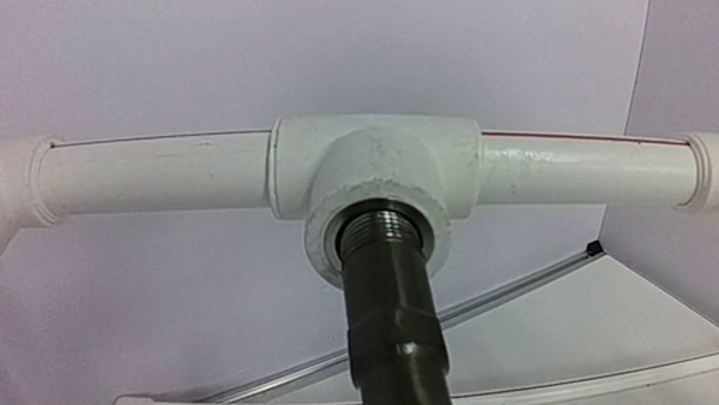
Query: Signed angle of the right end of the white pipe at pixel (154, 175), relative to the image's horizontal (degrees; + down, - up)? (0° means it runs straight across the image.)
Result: -4
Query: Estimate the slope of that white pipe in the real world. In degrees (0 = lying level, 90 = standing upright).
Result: 1°.
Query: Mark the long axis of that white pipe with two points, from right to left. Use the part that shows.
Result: (268, 169) and (39, 184)
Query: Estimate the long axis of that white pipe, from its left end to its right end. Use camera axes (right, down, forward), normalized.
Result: (1.00, -0.03, 0.00)
